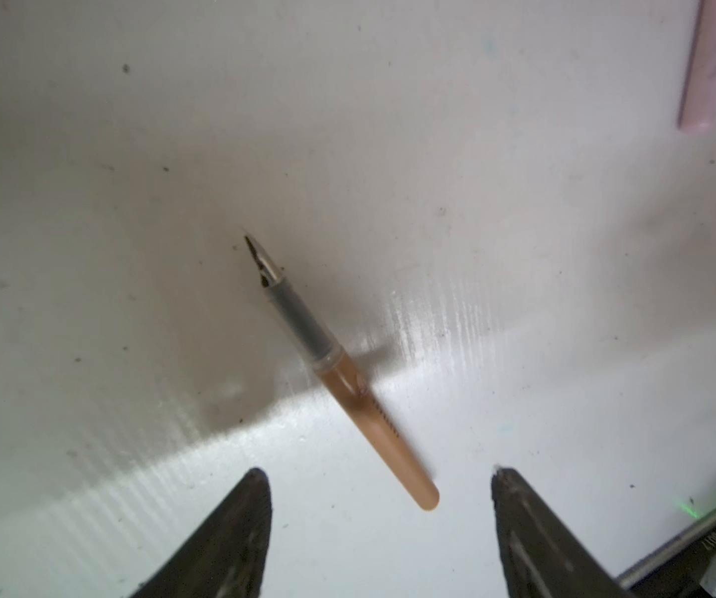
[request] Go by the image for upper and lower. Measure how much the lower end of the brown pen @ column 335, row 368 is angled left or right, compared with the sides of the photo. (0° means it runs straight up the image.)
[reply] 35° right
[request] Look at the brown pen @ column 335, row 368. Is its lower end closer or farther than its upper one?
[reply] farther
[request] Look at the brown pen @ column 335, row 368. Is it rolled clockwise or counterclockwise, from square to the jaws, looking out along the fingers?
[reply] counterclockwise
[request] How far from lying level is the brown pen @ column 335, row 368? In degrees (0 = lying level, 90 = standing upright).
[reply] 4°
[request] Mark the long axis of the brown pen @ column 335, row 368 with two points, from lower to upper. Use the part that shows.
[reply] column 433, row 509 and column 244, row 236
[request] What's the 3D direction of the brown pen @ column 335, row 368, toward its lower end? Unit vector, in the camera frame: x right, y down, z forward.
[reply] [0.51, 0.80, 0.31]
